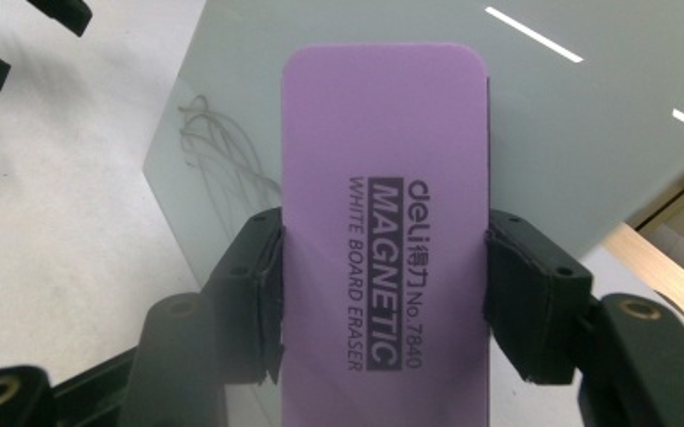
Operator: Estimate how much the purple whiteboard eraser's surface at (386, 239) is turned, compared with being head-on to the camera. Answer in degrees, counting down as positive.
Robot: 5
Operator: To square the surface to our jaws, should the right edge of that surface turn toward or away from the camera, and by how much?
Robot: turn it 5 degrees away from the camera
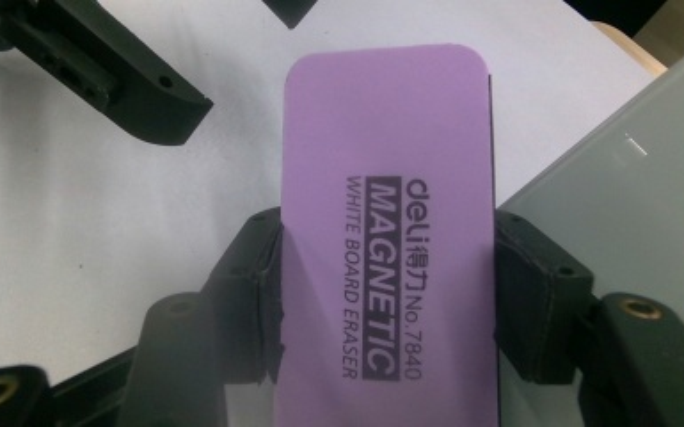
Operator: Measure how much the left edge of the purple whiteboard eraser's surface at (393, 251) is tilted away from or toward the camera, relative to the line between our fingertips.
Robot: 9 degrees away
